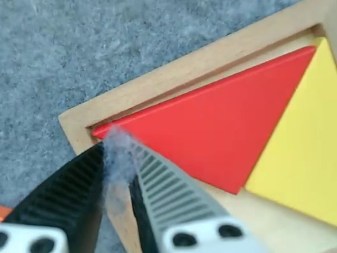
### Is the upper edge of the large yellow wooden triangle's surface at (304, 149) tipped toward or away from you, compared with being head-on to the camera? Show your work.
Normal (right, down, forward): (0.04, 0.29, -0.96)
Result: Toward.

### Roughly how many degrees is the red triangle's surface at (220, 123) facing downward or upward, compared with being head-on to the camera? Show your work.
Normal (right, down, forward): (0.04, 0.29, -0.96)
Result: Down by 16°.

